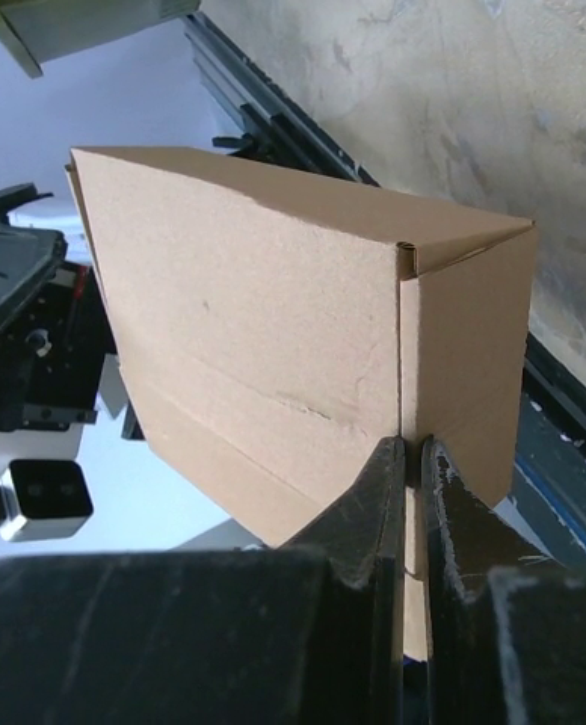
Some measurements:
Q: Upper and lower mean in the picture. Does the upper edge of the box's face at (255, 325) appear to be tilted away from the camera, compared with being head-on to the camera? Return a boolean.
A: False
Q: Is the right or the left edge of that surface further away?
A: The left edge.
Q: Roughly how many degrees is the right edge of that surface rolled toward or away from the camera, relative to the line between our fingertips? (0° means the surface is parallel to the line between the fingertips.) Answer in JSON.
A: {"direction": "toward", "degrees": 41}
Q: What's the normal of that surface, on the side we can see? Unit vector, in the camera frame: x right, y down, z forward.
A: (-0.79, 0.31, -0.53)
